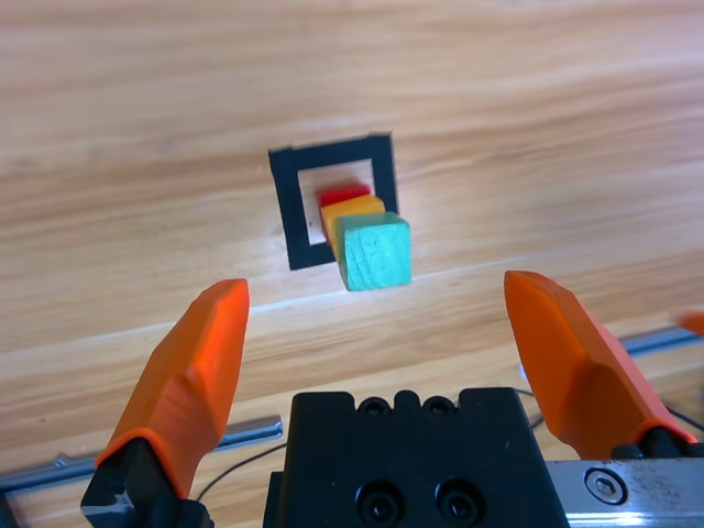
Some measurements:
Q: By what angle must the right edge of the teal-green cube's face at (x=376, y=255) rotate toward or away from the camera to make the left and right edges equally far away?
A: Turn it toward the camera by 13 degrees
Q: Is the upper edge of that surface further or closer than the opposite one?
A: Closer
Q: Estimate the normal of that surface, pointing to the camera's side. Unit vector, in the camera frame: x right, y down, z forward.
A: (0.15, 0.29, -0.95)
